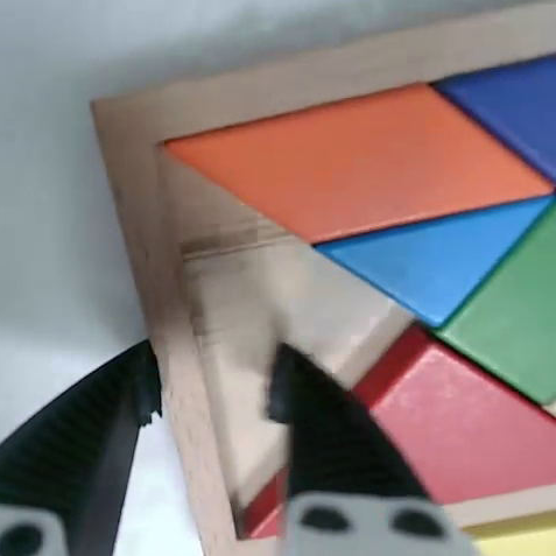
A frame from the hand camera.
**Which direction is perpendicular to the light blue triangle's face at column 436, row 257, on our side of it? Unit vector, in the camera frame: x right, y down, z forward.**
x=0.16, y=0.34, z=-0.93

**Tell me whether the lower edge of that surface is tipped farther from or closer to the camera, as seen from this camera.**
Farther

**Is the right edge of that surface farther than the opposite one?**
Yes

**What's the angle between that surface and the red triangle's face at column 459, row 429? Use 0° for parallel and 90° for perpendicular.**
2°

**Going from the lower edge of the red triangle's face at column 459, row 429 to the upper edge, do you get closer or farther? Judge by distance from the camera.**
Closer

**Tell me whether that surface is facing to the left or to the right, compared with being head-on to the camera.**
Right

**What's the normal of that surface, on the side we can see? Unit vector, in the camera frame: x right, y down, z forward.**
x=0.18, y=0.38, z=-0.91

